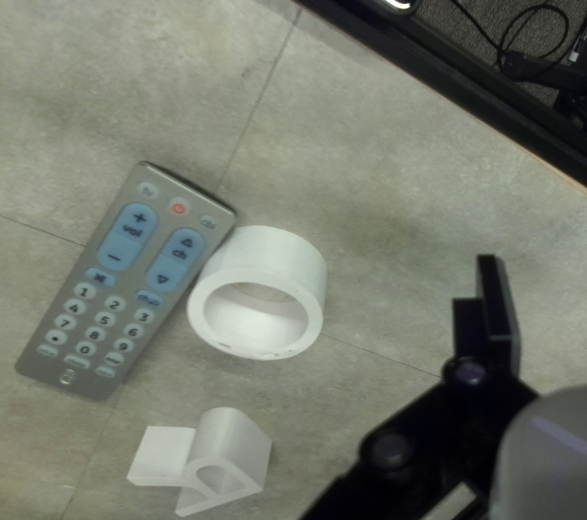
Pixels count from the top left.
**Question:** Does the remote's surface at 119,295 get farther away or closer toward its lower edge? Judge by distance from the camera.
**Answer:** farther away

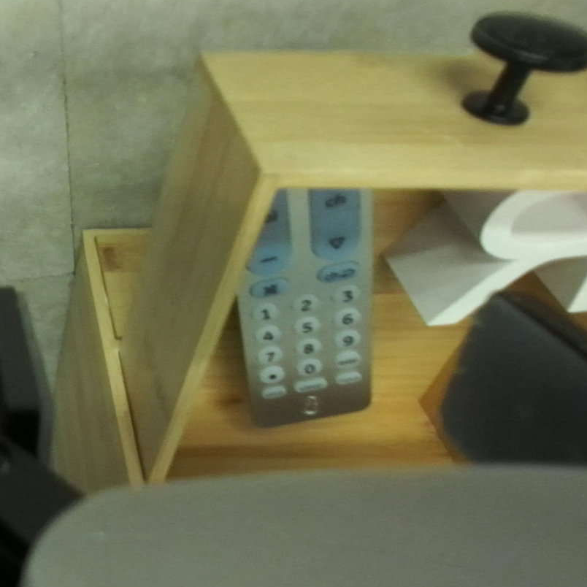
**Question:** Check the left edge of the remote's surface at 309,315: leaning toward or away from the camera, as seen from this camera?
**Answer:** toward

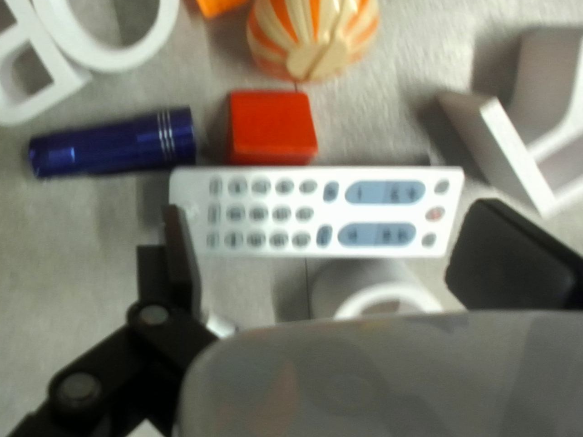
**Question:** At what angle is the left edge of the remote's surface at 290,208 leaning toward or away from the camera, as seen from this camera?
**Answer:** toward by 14°

